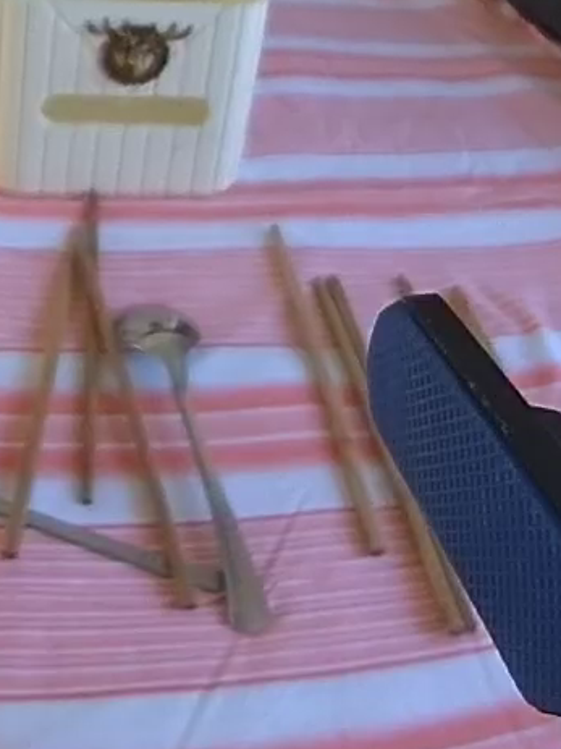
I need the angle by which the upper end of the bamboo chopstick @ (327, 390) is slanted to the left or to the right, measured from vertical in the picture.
18 degrees left.
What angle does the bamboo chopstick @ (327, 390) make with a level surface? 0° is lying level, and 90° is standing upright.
0 degrees.
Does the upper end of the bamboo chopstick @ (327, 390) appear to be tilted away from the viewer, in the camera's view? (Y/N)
Y
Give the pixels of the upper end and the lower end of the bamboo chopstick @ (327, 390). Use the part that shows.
(271, 225) and (377, 555)
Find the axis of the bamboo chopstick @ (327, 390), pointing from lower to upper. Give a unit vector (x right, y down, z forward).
x=-0.20, y=-0.67, z=0.71
